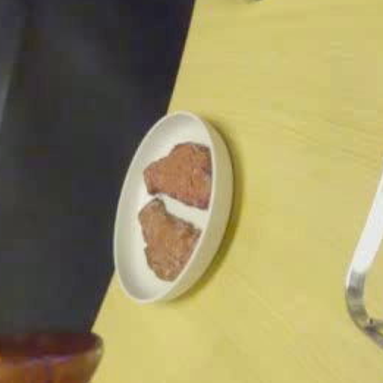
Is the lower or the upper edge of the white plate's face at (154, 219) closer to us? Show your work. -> Normal (right, down, forward): x=-0.82, y=-0.20, z=-0.54
Result: lower
